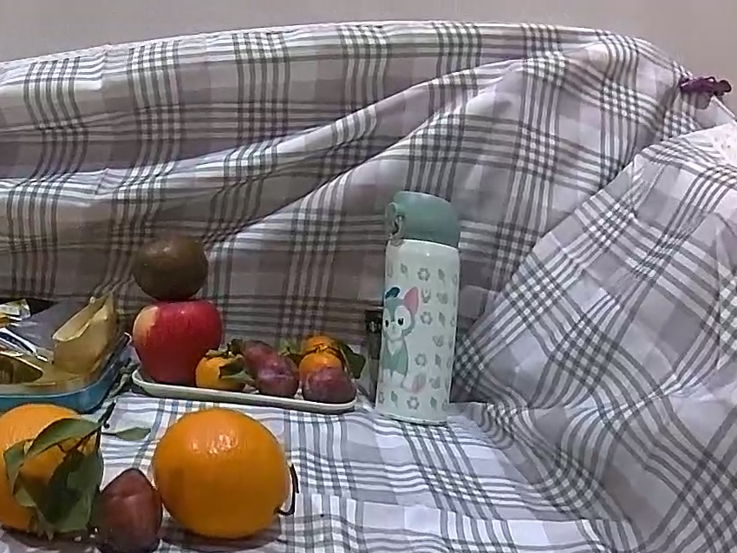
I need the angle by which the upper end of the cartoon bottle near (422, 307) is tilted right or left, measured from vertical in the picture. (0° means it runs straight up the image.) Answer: 6° right
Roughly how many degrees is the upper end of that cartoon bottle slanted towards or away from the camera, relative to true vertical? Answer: 14° away
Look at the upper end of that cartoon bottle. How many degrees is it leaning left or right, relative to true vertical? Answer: 1° left
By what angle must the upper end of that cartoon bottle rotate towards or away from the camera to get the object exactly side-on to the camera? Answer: turn it 3° towards the camera
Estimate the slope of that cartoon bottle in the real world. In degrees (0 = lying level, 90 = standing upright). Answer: 76°
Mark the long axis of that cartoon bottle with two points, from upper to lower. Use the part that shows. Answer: (431, 194) and (406, 420)
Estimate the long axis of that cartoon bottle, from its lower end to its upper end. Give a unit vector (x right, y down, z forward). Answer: [0.13, -0.99, 0.08]
